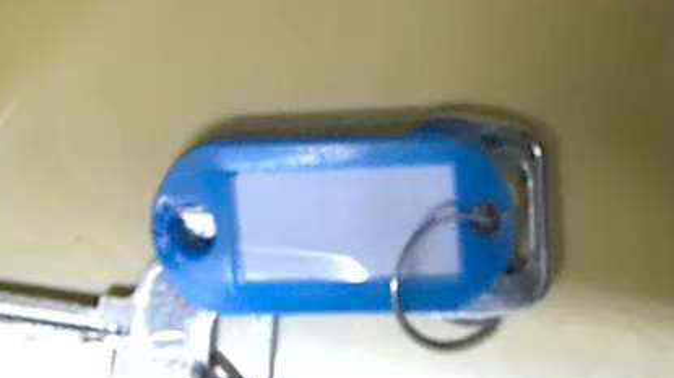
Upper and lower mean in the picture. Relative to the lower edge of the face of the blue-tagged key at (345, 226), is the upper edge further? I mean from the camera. no
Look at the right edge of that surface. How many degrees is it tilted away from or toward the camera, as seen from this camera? toward by 14°
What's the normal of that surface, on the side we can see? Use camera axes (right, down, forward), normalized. (-0.23, 0.29, -0.93)
